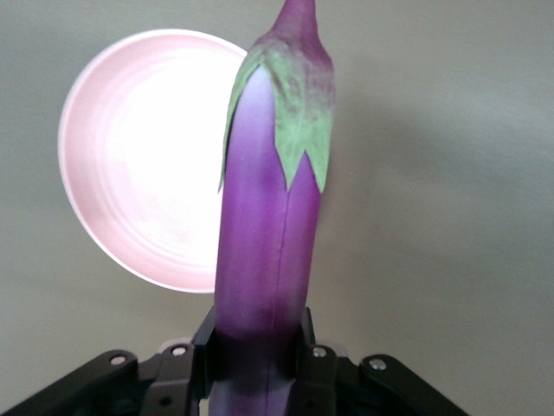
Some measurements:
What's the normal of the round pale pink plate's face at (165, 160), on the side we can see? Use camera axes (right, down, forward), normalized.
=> x=-0.12, y=0.29, z=-0.95
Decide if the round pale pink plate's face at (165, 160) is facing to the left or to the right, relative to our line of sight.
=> left
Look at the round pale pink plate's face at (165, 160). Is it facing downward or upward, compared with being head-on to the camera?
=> down
